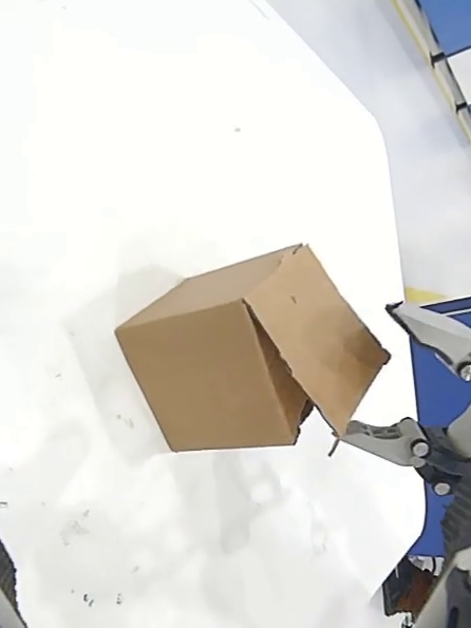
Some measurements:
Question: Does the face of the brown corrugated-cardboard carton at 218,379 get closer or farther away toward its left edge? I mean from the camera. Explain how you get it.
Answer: Normal (right, down, forward): x=-0.40, y=0.35, z=-0.84
Result: farther away

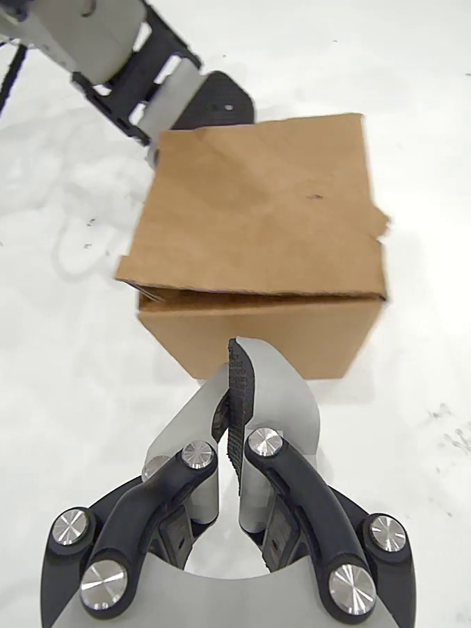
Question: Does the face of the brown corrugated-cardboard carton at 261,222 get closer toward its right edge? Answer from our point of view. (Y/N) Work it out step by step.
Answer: Normal (right, down, forward): x=-0.20, y=-0.46, z=-0.87
Result: Y

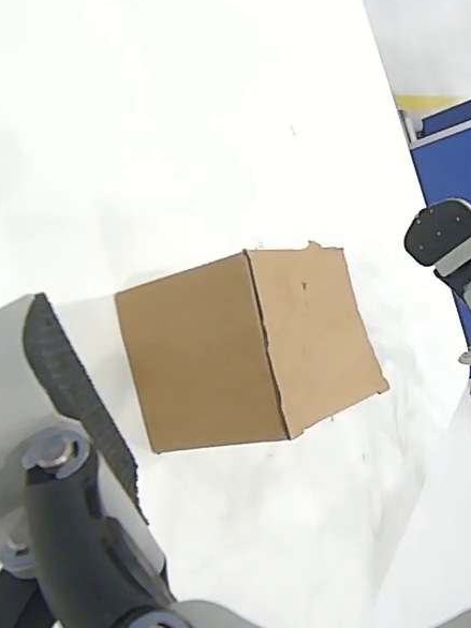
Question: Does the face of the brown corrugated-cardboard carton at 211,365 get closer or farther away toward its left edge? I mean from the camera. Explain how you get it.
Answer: Normal (right, down, forward): x=-0.59, y=0.08, z=-0.81
Result: farther away

